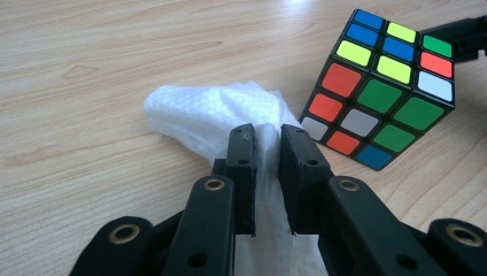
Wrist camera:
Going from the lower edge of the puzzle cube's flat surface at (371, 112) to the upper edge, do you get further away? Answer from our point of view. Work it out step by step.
Normal (right, down, forward): x=-0.46, y=0.68, z=-0.57
Result: nope
